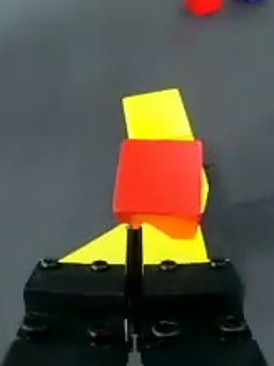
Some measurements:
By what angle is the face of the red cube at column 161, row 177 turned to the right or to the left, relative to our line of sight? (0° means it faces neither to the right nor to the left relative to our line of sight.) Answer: 2° left
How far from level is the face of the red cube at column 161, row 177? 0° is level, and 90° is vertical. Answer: 3°
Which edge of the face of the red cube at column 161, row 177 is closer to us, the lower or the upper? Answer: lower
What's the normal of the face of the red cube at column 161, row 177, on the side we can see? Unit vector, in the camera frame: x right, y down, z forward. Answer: [-0.09, -0.42, -0.90]
